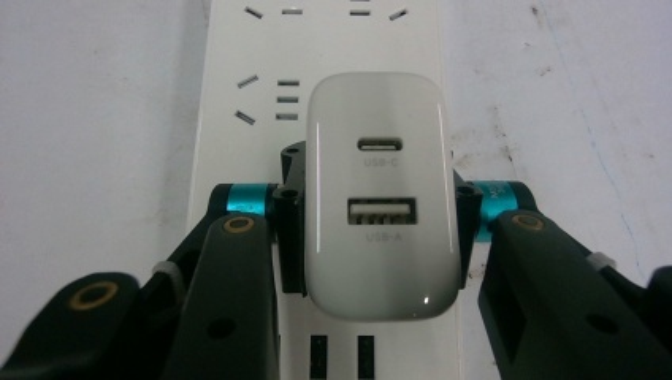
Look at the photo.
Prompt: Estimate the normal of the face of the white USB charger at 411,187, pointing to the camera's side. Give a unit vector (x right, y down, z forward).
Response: (0.03, -0.22, -0.98)

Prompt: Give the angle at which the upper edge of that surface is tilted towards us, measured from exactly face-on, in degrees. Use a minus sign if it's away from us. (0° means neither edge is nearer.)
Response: -13

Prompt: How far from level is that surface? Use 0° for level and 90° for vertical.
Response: 1°.

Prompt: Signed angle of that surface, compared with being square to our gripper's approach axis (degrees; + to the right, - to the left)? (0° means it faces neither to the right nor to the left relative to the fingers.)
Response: 1

